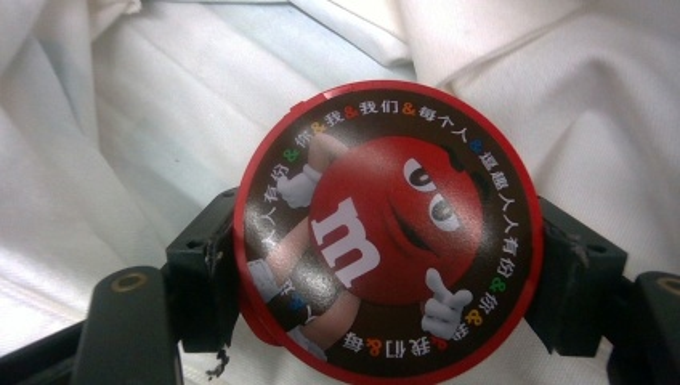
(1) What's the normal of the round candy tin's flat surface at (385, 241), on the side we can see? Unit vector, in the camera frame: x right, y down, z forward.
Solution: x=-0.02, y=-0.16, z=-0.99
